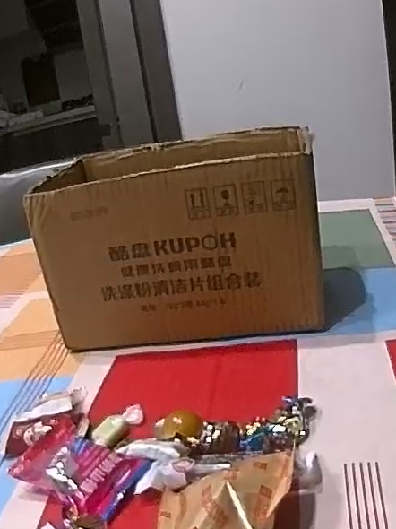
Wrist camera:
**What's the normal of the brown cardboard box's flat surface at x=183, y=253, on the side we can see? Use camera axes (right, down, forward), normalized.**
[-0.15, 0.40, -0.90]

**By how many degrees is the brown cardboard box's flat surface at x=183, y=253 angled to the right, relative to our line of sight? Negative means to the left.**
-11

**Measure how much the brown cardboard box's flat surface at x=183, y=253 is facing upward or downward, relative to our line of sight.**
Down by 23 degrees.

